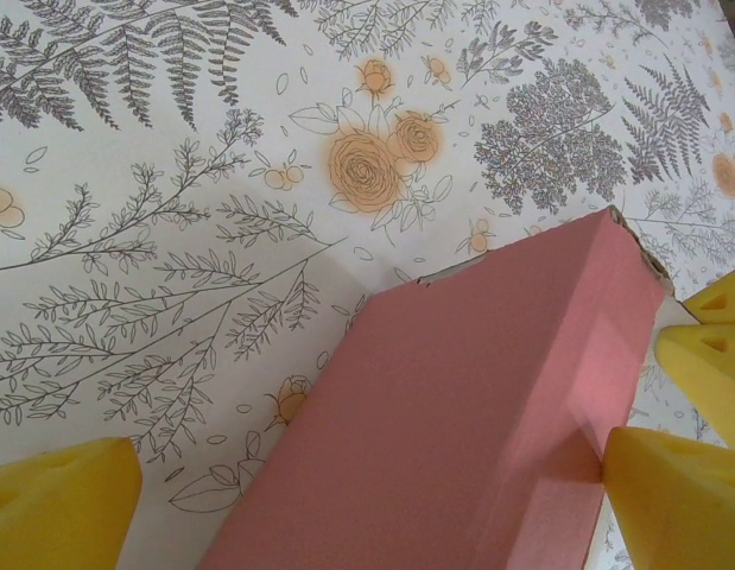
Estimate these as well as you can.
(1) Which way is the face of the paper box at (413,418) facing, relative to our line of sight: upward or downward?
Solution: up
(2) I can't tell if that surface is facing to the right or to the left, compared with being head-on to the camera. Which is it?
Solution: left
